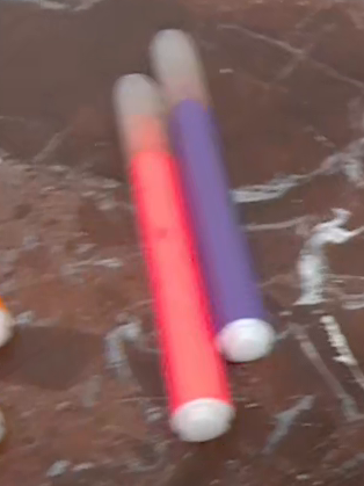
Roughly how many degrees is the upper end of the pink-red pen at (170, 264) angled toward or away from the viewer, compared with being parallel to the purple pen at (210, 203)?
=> 0°.
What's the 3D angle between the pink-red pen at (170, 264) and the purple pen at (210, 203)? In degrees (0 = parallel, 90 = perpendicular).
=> 0°.
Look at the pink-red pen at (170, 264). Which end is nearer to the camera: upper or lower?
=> The lower end.
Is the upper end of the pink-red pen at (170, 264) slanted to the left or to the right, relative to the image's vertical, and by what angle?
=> 12° to the left.
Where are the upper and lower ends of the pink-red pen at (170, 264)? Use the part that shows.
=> (131, 75) and (207, 440)
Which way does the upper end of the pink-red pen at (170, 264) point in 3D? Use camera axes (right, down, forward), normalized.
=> (-0.14, -0.74, 0.66)
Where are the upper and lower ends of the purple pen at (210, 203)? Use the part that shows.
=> (166, 30) and (249, 361)
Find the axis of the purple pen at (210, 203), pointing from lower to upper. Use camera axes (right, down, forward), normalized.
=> (-0.14, -0.73, 0.67)
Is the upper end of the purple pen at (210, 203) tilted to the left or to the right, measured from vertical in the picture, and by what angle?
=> 14° to the left.
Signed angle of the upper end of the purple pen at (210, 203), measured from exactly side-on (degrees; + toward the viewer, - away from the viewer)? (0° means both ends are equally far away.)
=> -46
